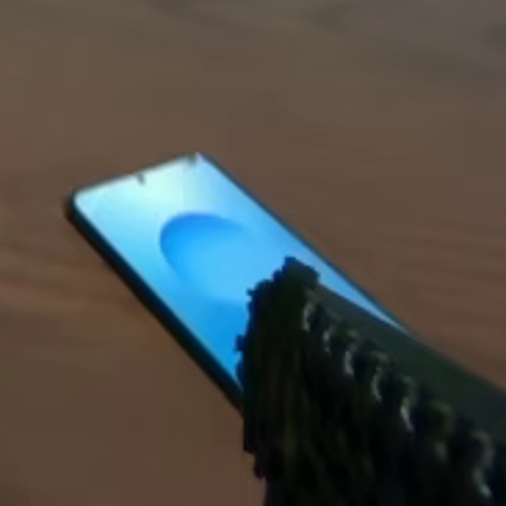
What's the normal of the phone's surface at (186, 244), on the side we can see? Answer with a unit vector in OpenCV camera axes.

x=0.30, y=-0.71, z=-0.64

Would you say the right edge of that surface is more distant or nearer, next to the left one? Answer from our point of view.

More distant

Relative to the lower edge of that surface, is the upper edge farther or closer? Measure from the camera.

Farther

